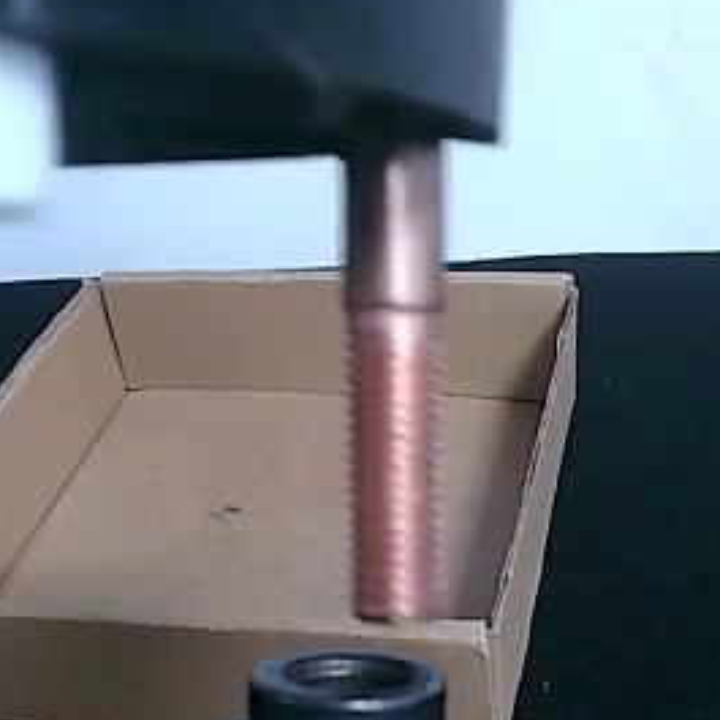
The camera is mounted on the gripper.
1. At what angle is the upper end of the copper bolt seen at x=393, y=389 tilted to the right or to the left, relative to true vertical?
7 degrees to the right
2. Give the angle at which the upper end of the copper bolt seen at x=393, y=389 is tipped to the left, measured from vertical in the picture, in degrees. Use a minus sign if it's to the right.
1
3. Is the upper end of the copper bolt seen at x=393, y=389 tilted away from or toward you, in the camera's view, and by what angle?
6 degrees toward me
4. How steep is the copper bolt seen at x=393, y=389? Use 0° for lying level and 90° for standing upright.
63 degrees
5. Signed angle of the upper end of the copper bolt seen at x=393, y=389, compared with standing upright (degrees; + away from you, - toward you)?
27
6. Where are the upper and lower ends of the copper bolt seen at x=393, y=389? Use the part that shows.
x=387, y=142 and x=398, y=620
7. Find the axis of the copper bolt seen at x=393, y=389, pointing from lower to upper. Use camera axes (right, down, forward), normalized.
[-0.03, -1.00, -0.08]
